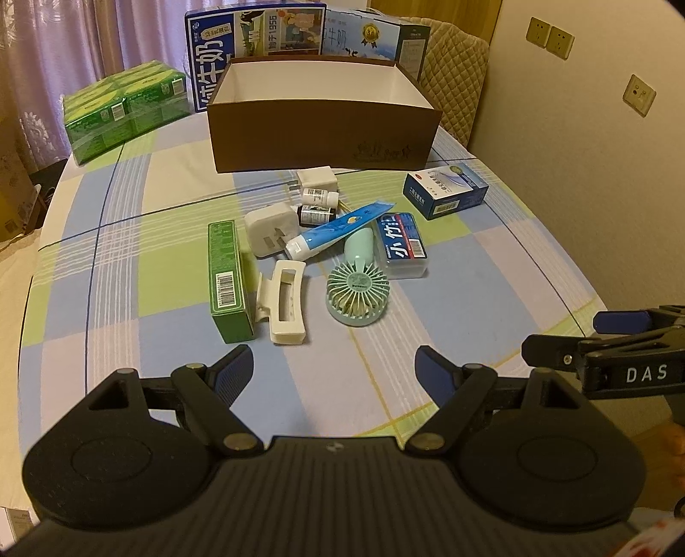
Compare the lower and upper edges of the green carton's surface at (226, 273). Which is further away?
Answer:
Upper
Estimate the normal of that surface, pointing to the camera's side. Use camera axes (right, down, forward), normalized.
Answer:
x=0.10, y=-0.59, z=-0.80
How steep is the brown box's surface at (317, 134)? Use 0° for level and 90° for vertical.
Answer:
89°
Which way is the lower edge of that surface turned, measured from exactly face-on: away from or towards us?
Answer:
Away
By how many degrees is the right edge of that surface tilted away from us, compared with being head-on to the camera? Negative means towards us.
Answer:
6
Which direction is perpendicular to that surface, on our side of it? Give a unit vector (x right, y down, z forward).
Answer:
x=0.14, y=0.82, z=-0.55
